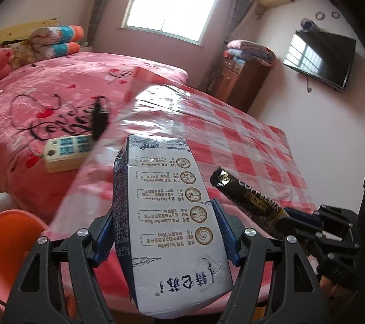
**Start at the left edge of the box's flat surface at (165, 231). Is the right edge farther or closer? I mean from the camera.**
Farther

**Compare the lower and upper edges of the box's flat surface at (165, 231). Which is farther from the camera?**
Upper

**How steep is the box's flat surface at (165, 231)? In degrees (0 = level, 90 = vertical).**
6 degrees

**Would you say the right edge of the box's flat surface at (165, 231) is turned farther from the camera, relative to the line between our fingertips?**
Yes

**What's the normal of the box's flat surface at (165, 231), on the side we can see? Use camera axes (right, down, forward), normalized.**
x=0.26, y=-0.70, z=-0.67

